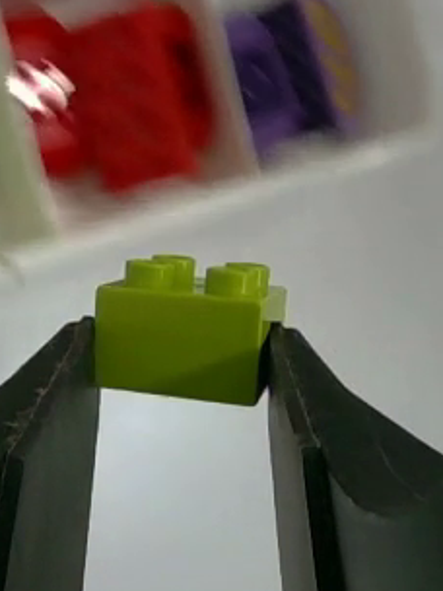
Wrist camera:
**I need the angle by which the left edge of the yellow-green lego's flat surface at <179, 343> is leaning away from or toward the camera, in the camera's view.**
away by 9°

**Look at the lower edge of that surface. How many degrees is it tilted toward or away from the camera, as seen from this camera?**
away by 13°

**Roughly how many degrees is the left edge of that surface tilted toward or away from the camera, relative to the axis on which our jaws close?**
away by 6°

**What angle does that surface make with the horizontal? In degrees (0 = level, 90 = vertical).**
42°

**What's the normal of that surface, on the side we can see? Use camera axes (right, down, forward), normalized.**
x=-0.10, y=0.17, z=-0.98

